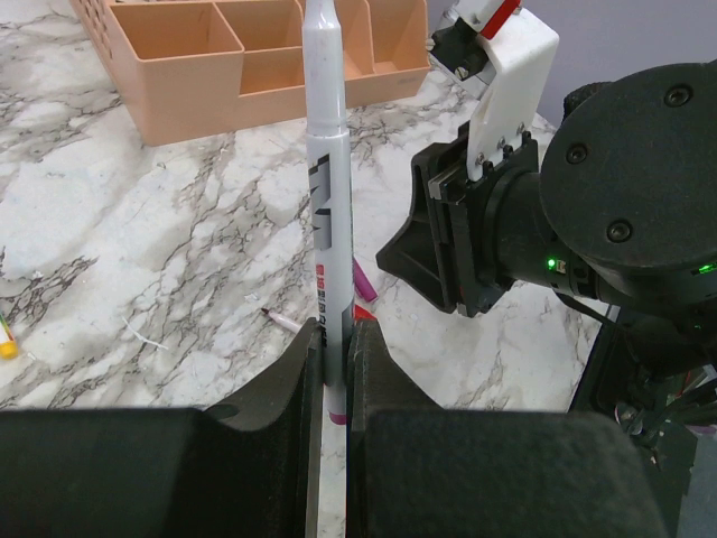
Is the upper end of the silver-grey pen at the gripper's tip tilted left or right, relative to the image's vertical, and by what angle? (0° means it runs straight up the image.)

3 degrees left.

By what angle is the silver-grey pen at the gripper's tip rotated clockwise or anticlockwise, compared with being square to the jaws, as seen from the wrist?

0 degrees.

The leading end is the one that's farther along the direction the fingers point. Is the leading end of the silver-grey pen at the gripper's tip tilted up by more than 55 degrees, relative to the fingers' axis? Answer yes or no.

Yes.

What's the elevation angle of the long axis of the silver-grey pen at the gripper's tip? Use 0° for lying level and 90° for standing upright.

55 degrees.

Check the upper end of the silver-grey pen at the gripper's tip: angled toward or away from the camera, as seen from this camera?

Toward.

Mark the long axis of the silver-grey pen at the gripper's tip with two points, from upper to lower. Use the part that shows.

(321, 0) and (340, 423)

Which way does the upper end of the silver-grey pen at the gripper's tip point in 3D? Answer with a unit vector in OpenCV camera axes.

(-0.01, -0.87, -0.50)

